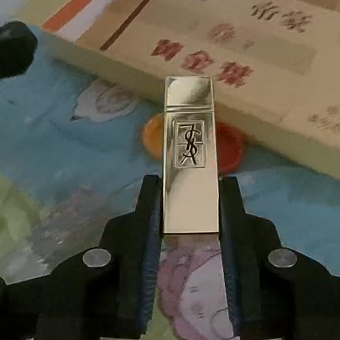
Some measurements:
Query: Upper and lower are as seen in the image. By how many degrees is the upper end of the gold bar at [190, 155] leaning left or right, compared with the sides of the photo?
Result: 0°
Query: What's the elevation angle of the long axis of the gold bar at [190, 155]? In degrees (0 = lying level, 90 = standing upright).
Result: 10°
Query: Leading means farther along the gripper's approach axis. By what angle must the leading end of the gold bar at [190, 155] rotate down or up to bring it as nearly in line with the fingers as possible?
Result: turn it down by 45°
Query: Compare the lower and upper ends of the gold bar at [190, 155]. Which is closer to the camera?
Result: the lower end
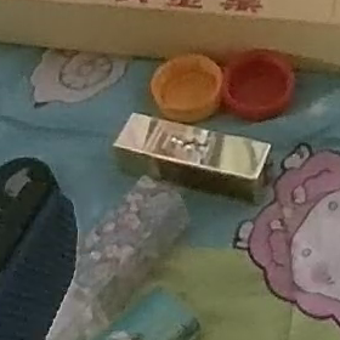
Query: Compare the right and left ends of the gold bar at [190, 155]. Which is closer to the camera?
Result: the right end
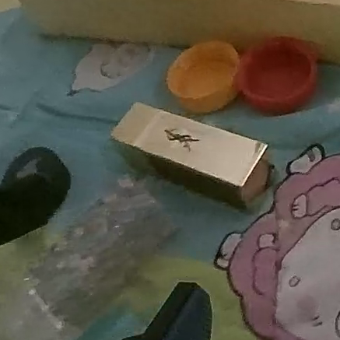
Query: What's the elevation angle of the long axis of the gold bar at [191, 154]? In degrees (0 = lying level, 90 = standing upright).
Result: 0°
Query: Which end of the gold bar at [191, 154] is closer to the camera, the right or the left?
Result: the right end
